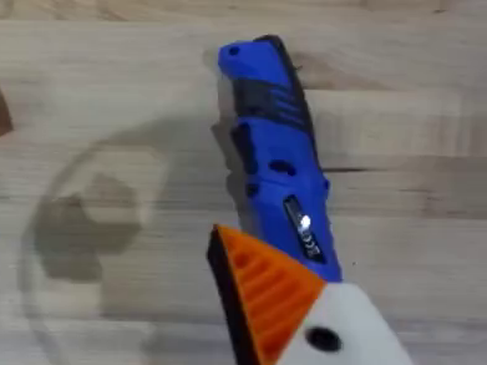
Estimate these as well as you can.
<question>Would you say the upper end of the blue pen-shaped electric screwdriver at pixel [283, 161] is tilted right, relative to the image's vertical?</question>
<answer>no</answer>
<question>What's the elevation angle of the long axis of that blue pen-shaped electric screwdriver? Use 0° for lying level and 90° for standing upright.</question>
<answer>4 deg</answer>
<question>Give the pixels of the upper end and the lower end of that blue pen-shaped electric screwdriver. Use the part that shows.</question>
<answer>[249, 36] and [315, 285]</answer>
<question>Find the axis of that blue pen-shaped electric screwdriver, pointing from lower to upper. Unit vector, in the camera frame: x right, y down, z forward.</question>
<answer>(-0.25, -0.97, -0.01)</answer>
